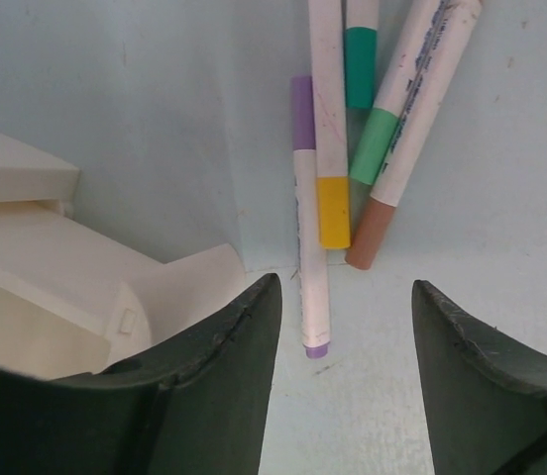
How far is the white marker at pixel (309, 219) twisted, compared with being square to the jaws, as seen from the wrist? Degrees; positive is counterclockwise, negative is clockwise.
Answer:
3
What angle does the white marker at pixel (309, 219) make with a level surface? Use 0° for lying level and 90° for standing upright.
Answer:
2 degrees
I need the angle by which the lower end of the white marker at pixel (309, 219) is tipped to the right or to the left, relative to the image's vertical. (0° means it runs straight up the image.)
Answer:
4 degrees to the right
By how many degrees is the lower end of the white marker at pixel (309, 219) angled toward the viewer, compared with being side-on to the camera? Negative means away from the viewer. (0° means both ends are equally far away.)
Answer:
-8
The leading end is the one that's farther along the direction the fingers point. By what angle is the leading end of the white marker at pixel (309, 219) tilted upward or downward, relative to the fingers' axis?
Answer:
49 degrees upward
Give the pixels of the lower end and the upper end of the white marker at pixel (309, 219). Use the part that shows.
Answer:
(318, 358) and (299, 76)
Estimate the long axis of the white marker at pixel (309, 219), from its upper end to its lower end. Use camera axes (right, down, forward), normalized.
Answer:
[0.08, 0.98, 0.15]
